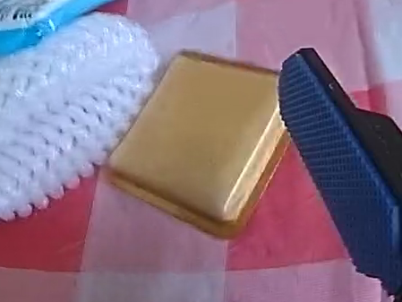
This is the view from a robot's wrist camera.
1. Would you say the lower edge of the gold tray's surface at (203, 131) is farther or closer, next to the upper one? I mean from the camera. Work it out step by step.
Normal (right, down, forward): [-0.45, -0.39, -0.81]
Result: Closer.
